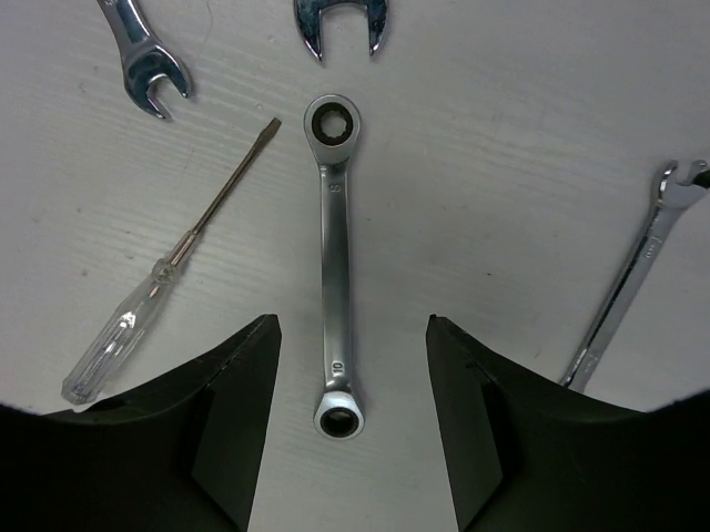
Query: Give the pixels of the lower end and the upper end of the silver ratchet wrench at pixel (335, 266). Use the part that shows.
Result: (339, 438) and (331, 94)
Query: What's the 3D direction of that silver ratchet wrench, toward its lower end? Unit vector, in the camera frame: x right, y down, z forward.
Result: (0.01, 0.94, 0.35)
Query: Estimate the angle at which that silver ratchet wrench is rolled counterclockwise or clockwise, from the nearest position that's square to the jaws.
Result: 0°.
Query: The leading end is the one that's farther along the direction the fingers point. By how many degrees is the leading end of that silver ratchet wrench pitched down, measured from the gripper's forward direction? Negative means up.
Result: -61
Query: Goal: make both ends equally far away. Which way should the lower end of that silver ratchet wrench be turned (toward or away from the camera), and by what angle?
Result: Turn it 24° toward the camera.
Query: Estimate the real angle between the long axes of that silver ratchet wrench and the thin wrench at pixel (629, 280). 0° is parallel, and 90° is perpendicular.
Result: 16°.
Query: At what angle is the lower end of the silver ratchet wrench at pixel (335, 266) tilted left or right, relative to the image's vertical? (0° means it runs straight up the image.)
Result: 1° right.
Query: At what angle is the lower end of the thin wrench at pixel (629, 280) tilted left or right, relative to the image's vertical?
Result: 28° left.
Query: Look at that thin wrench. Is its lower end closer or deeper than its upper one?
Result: Deeper.
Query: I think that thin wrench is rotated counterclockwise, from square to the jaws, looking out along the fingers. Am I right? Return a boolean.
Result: False
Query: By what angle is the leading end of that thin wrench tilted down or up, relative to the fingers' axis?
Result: 61° up.
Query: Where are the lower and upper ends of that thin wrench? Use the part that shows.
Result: (570, 389) and (695, 157)
